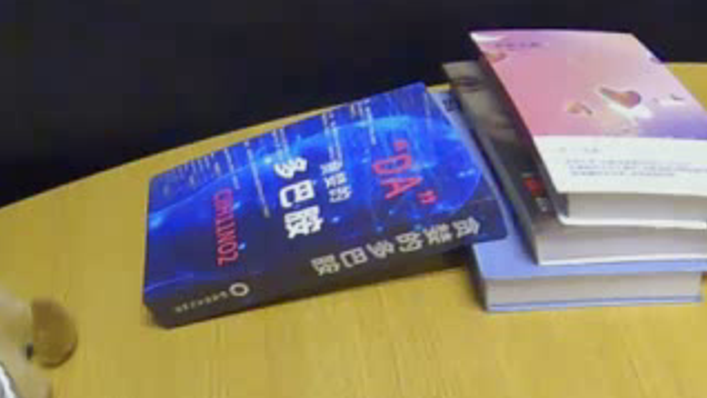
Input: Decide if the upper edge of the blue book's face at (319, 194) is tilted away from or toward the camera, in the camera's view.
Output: away
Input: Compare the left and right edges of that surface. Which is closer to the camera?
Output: right
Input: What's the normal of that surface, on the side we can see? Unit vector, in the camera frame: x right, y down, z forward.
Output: (-0.36, -0.71, -0.60)
